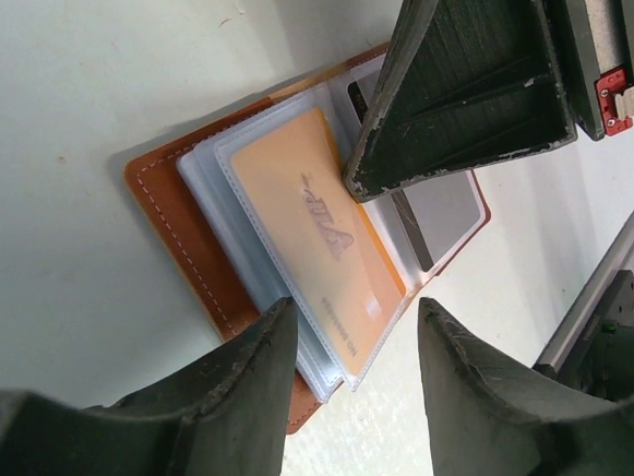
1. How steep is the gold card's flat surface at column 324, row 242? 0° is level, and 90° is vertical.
3°
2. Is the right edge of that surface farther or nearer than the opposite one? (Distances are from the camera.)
Farther
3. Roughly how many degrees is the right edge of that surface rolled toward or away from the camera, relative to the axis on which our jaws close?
Away by 46°
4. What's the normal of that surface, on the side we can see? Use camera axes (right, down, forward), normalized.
(0.65, -0.10, -0.75)
